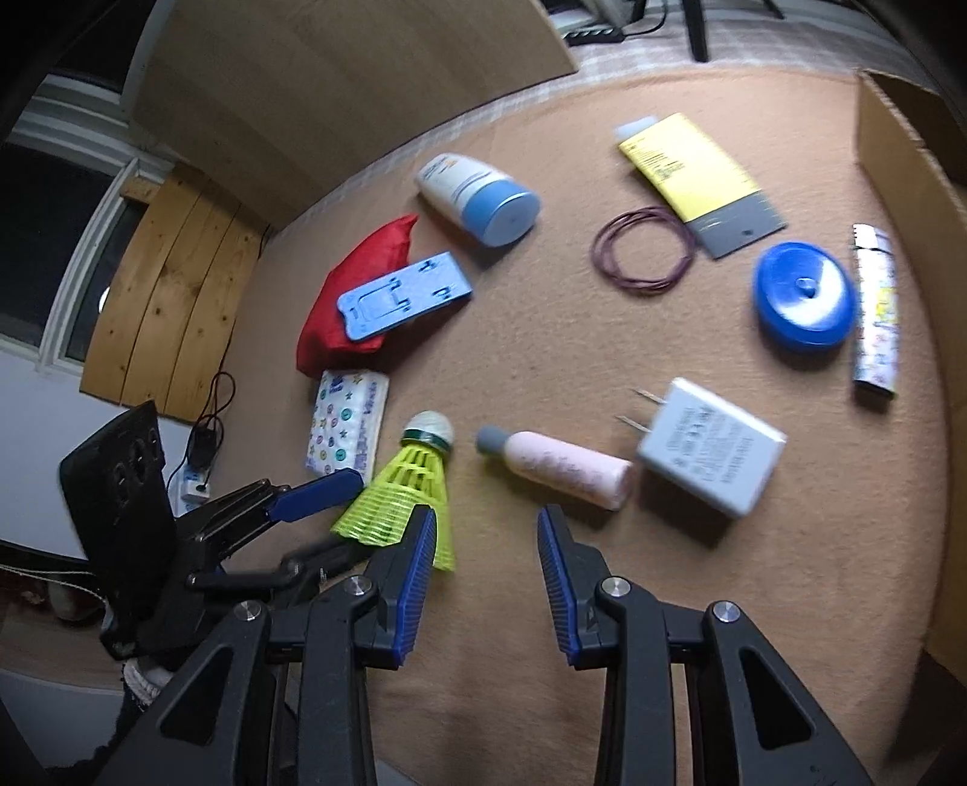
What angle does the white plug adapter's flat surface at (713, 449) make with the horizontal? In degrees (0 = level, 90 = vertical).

1°

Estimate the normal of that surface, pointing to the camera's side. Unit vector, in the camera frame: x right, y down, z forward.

[-0.58, -0.23, -0.78]

